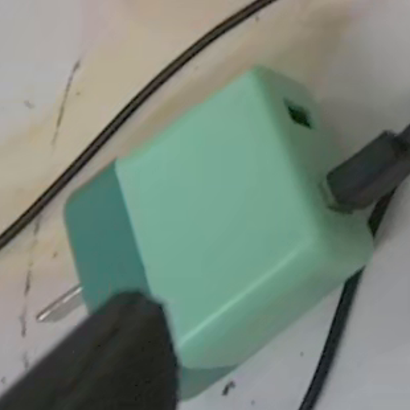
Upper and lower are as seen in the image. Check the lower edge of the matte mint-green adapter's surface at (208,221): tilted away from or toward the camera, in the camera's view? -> Toward
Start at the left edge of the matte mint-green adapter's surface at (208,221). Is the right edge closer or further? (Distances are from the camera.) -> Closer
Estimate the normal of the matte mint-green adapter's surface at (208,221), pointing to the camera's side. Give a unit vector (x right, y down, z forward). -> [-0.49, -0.14, -0.86]
